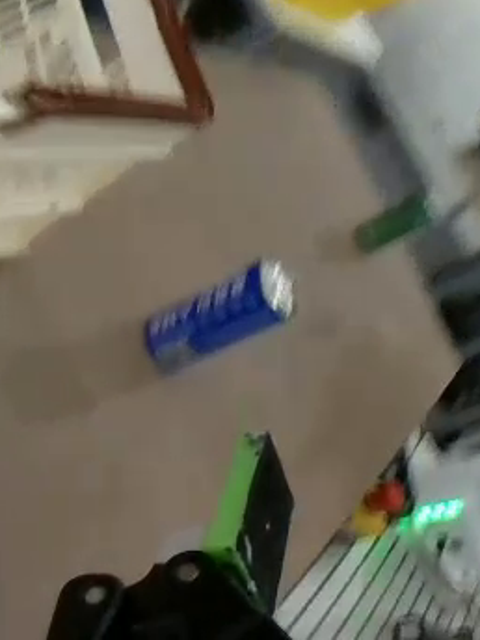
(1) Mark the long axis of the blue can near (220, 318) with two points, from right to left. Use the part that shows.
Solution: (293, 286) and (147, 351)
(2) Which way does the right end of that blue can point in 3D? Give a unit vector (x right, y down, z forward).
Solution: (0.78, -0.34, -0.52)
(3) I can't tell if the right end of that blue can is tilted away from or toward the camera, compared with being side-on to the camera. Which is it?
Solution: toward
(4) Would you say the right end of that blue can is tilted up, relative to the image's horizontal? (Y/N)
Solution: Y
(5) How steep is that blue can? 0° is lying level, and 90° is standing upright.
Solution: 87°
